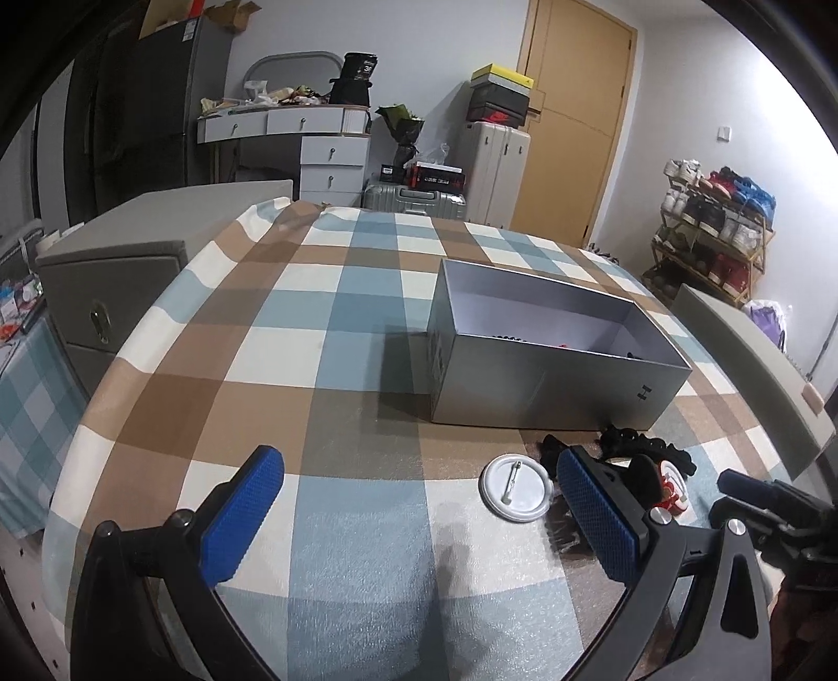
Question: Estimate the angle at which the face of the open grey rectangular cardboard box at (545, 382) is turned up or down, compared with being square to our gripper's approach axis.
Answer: 22° down

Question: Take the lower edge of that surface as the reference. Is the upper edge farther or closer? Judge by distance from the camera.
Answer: closer

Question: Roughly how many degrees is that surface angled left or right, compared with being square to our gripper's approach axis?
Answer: 0°

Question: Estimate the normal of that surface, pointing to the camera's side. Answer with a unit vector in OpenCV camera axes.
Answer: [0.01, 0.57, -0.82]

